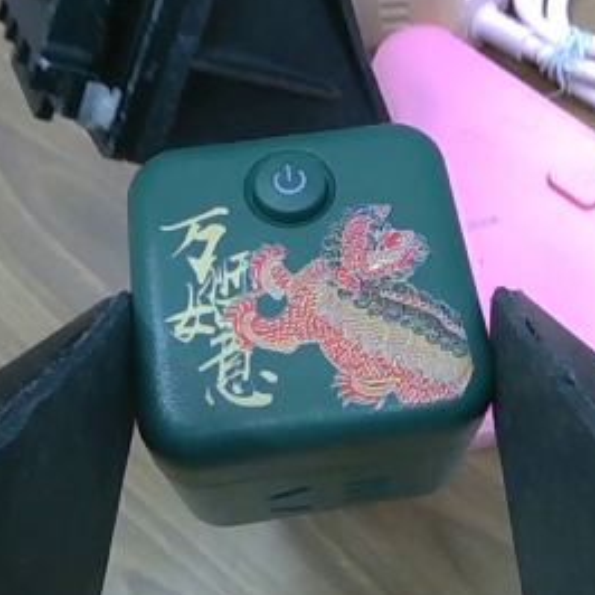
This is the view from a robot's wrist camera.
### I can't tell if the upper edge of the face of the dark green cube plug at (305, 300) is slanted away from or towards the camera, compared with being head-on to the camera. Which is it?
Away.

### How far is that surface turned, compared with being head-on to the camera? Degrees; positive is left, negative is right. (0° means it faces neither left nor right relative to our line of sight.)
1

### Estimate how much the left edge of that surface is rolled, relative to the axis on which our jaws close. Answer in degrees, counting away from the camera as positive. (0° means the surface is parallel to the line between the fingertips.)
-2

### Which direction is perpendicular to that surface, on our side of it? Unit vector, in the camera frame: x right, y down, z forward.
(-0.02, -0.36, -0.93)

